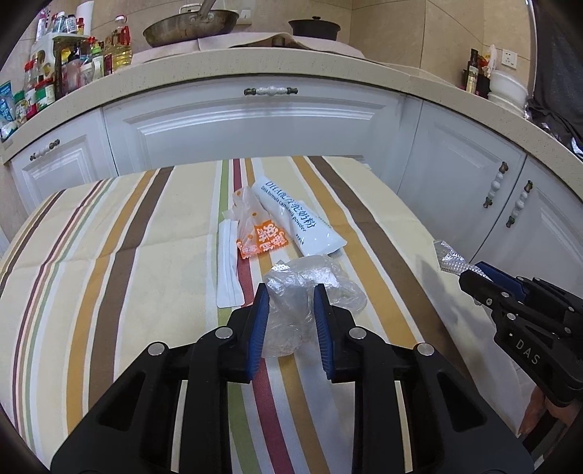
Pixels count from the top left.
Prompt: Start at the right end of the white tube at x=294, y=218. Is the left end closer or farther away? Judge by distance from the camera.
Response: farther away

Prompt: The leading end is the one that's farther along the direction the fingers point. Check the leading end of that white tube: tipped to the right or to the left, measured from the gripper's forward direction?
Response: to the left

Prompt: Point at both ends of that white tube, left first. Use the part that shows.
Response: x=253, y=182 and x=335, y=255

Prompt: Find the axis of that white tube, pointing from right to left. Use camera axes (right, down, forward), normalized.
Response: x=-0.63, y=-0.61, z=0.49

